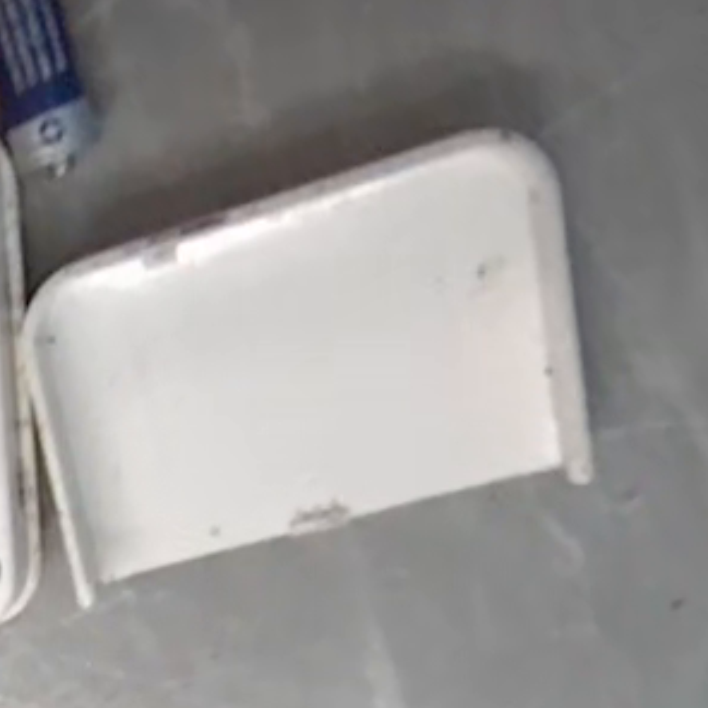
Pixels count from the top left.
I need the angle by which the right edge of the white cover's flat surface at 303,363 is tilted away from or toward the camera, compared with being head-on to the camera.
away by 3°
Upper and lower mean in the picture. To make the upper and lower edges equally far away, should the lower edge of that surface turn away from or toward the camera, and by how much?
turn it toward the camera by 6°
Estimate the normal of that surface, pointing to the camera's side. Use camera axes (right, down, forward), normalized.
[0.07, 0.09, -0.99]
